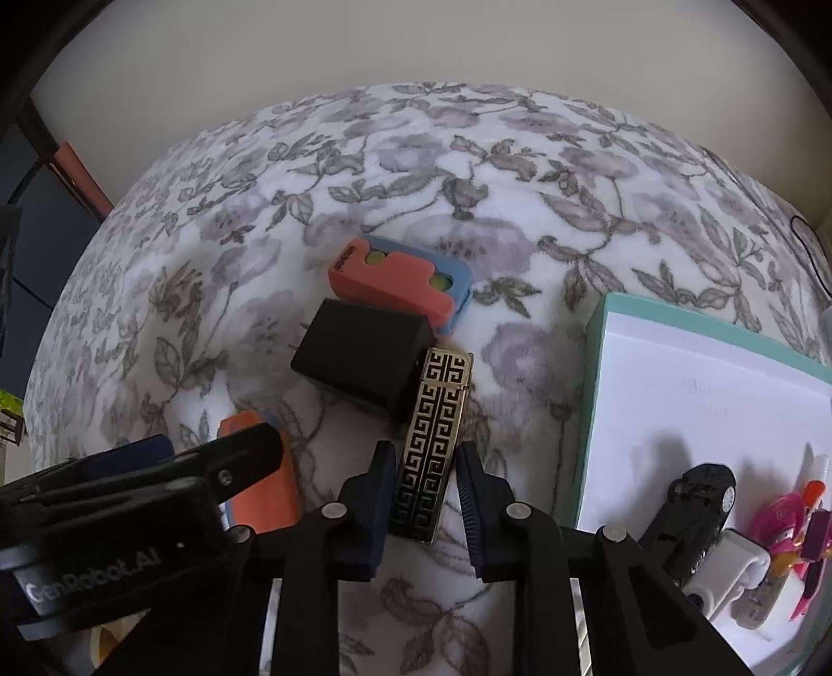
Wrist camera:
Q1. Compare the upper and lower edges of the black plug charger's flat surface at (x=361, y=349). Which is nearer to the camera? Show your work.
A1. Normal (right, down, forward): [-0.22, -0.46, -0.86]
Result: lower

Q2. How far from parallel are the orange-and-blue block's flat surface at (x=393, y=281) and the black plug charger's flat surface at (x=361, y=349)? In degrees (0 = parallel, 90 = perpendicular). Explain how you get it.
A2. Normal (right, down, forward): [-0.12, -0.45, -0.89]
Other normal: [-0.22, -0.46, -0.86]
Result: 6 deg

